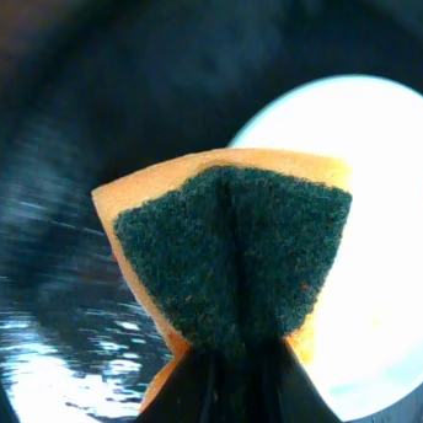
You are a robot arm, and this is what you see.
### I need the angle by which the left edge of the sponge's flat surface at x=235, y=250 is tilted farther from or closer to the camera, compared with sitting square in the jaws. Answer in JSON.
{"direction": "closer", "degrees": 1}

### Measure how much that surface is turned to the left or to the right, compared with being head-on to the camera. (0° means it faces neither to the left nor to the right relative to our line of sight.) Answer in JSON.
{"direction": "none", "degrees": 0}

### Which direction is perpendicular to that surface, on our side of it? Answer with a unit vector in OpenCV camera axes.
x=-0.05, y=0.06, z=-1.00

